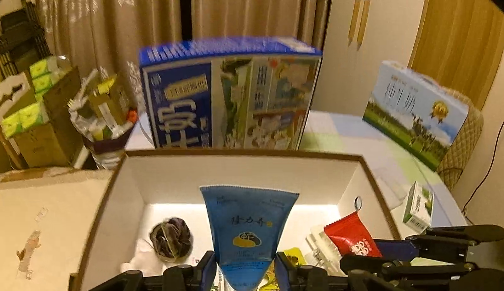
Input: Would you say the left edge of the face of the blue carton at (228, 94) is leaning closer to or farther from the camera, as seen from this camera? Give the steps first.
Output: Normal (right, down, forward): [0.41, 0.58, -0.70]
Result: closer
